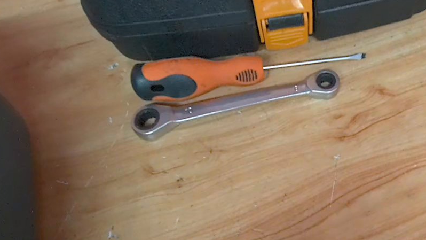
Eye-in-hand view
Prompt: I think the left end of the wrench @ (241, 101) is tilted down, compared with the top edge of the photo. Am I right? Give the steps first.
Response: Ends: left (132, 125); right (339, 80)
Result: Yes.

